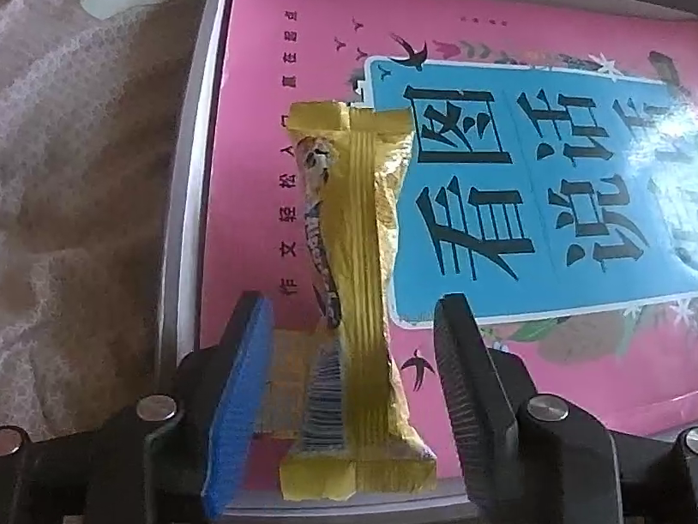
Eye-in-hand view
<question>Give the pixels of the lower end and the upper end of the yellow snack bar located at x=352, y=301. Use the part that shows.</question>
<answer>x=355, y=500 and x=351, y=101</answer>
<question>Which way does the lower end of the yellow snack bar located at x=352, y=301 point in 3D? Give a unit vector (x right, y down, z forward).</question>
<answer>(0.01, 0.98, -0.19)</answer>
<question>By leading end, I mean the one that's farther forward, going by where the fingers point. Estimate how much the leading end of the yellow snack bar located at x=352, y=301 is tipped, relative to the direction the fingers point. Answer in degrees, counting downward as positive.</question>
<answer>-54</answer>
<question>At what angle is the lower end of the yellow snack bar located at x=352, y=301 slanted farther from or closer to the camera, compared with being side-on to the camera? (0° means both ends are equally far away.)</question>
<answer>7 degrees closer to the camera</answer>
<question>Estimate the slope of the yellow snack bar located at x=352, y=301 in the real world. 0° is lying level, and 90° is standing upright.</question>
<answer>14 degrees</answer>
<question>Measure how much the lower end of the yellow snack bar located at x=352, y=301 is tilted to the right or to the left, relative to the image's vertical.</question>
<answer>1 degree to the right</answer>
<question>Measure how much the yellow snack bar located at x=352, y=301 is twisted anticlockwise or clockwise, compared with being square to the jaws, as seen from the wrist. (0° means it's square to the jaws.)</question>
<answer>1 degree anticlockwise</answer>
